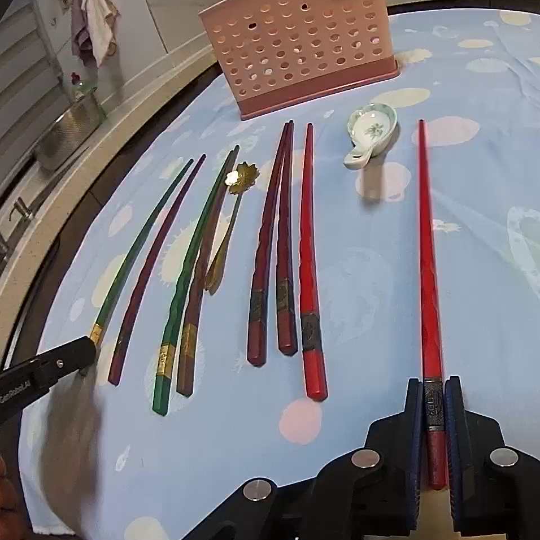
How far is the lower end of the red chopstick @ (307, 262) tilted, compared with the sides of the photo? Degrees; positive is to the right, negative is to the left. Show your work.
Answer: Ends: lower (318, 401); upper (310, 123)
Result: 2
